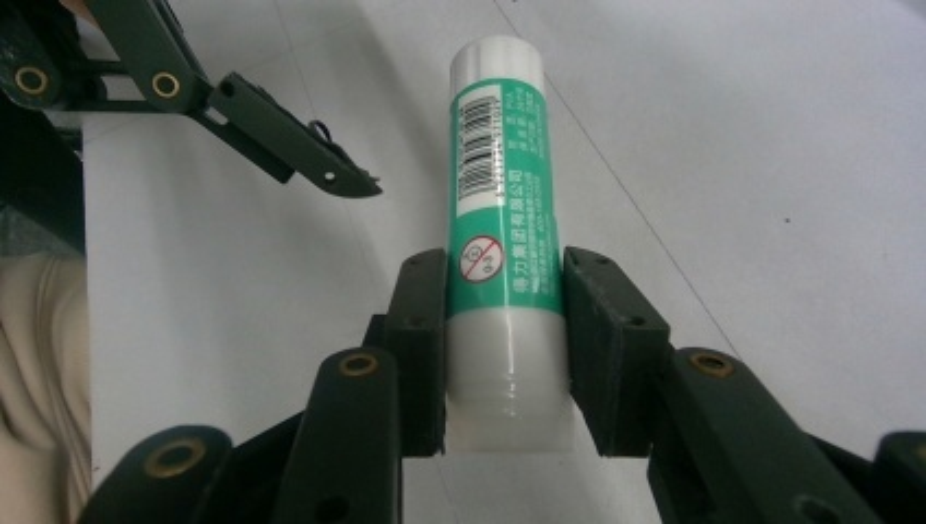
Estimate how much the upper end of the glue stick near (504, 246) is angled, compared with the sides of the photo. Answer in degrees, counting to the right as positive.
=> -2
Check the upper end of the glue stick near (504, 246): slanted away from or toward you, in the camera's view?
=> away
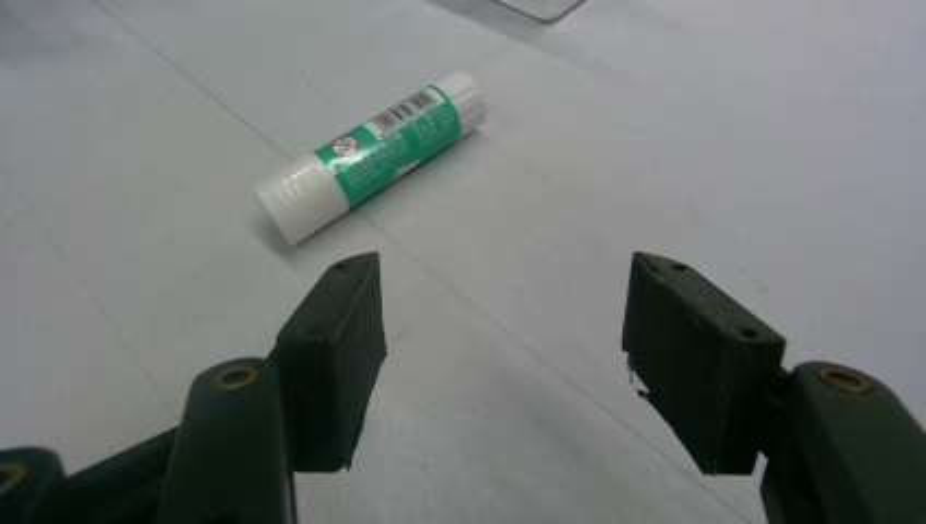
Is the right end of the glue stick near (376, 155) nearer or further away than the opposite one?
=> further away
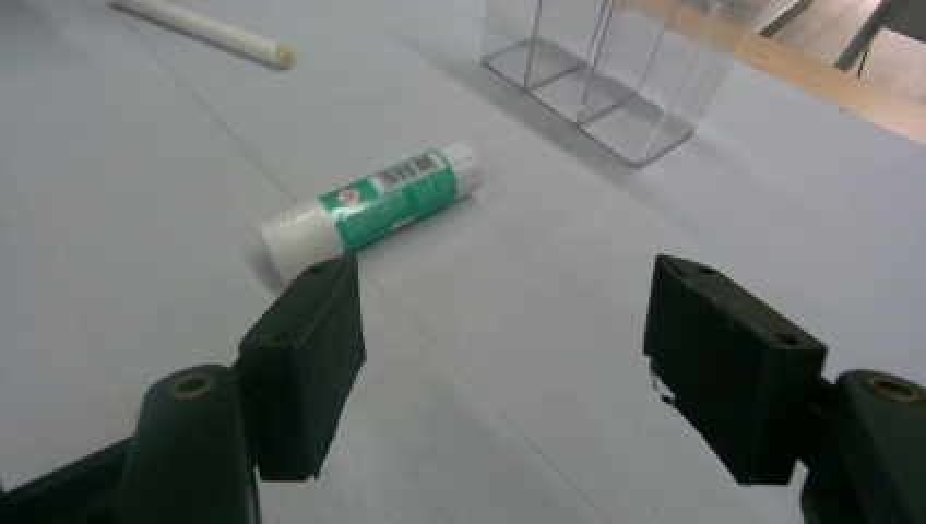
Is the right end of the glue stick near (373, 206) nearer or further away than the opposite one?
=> further away
